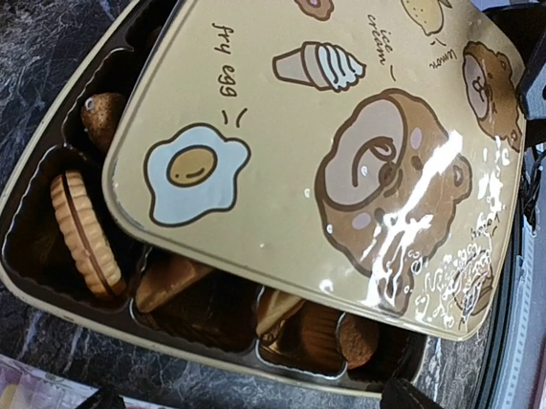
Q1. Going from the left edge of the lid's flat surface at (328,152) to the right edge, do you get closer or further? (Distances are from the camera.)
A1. further

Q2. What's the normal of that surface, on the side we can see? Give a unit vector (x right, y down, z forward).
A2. [0.33, -0.03, -0.94]

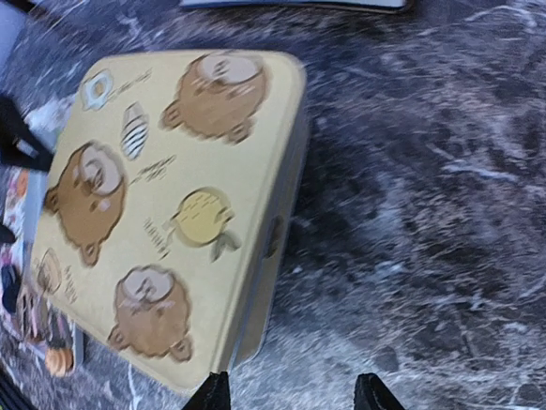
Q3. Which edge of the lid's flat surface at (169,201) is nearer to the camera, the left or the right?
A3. right

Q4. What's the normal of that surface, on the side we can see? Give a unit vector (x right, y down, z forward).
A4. [-0.33, -0.19, -0.93]

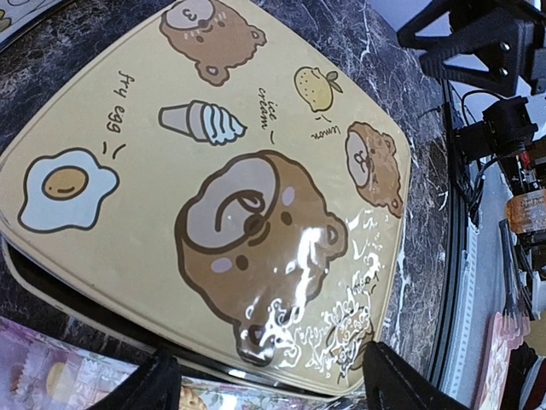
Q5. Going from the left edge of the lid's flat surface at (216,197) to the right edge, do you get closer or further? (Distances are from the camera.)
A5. further

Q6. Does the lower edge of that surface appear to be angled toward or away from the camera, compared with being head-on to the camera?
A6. toward

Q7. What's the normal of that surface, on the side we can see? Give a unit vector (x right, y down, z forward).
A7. [0.56, -0.25, -0.79]

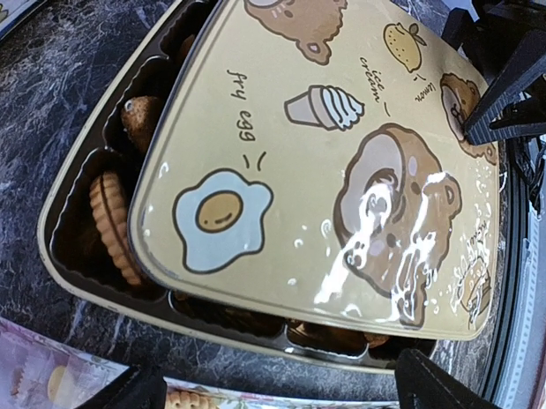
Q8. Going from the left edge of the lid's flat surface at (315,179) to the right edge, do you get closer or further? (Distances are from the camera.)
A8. further

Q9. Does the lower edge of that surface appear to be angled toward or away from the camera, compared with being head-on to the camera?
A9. toward

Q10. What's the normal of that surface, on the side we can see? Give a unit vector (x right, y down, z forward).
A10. [0.40, -0.17, -0.90]

